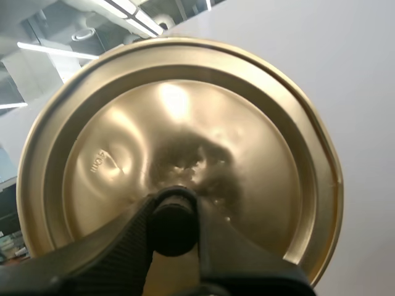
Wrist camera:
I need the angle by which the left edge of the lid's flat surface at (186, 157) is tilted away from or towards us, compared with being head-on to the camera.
away from us by 5°
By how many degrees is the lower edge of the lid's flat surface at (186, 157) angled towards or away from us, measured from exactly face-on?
away from us by 8°
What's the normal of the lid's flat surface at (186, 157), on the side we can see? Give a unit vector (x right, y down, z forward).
(-0.03, 0.10, -0.99)
